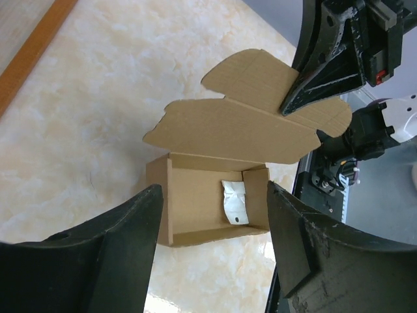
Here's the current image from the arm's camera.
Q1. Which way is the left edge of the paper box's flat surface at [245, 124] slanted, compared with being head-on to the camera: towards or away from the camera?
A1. Towards

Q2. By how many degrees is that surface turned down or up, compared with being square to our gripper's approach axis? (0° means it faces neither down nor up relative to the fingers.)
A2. Down by 5 degrees

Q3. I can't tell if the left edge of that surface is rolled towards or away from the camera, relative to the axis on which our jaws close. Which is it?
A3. Towards

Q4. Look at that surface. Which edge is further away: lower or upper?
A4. Lower

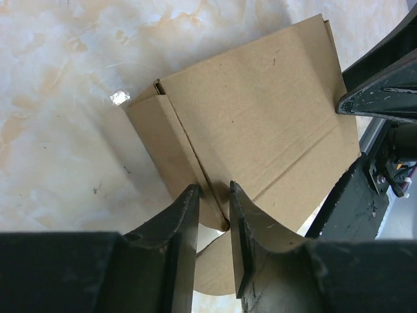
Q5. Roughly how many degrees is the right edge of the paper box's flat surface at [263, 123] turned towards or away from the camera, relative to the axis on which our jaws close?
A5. Away by 35 degrees

